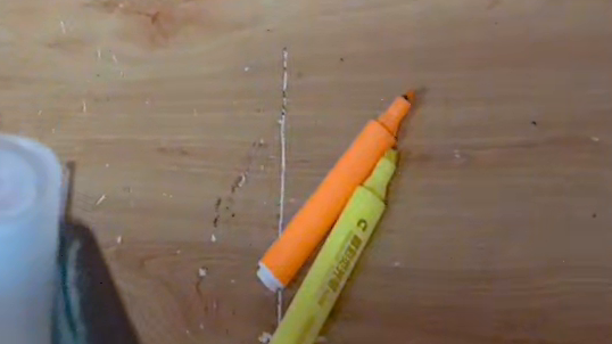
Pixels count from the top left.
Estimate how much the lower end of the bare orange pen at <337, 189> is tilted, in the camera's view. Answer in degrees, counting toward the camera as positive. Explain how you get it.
Ends: lower <264, 285>; upper <409, 94>
Axis, upper to lower (right, down, forward): (-0.64, 0.75, -0.15)
Result: 9
